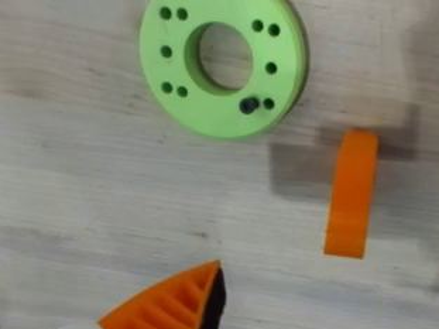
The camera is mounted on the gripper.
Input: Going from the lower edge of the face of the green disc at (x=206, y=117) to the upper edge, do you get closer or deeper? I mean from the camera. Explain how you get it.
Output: Normal (right, down, forward): x=-0.31, y=0.29, z=-0.91
Result: closer
